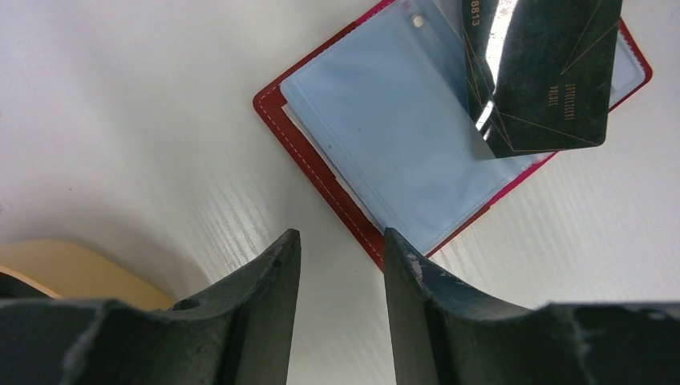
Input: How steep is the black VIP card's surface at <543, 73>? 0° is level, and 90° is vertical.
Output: 28 deg
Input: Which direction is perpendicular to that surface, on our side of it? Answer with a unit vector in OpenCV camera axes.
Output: (-0.29, 0.34, -0.89)
